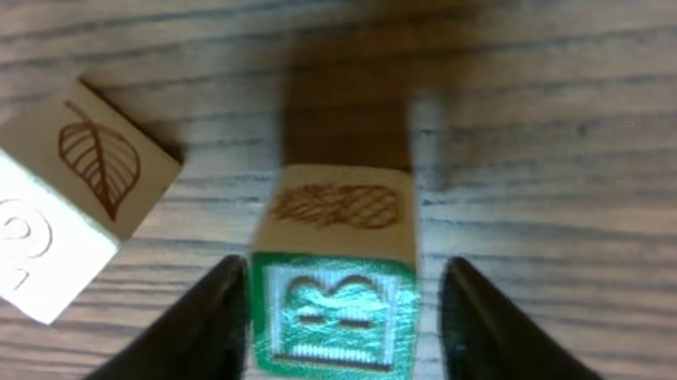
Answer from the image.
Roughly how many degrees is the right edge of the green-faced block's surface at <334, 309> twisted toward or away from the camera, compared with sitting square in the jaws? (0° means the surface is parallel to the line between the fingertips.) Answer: Toward by 6°
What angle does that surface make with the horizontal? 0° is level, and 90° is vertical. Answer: 7°
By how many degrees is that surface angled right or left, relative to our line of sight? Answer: Left by 9°
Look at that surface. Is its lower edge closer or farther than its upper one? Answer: Farther
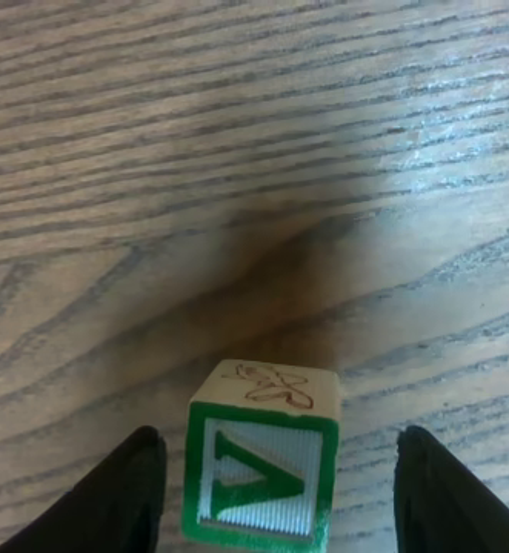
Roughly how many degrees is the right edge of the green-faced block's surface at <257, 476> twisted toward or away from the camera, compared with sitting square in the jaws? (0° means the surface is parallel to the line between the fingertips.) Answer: Toward by 7°
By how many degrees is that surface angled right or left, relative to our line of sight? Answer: Left by 10°
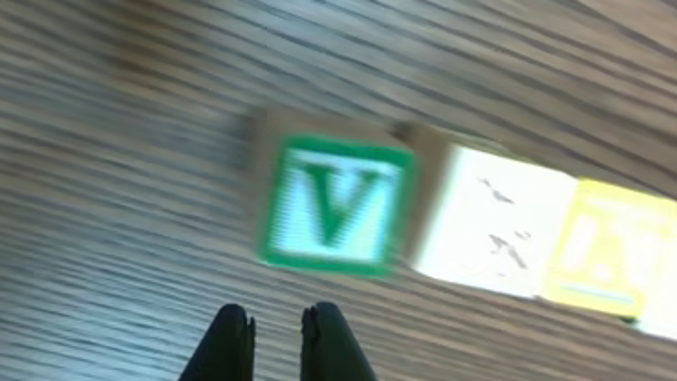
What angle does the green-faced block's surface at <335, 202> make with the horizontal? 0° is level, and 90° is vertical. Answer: 2°
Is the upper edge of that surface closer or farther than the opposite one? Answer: Closer
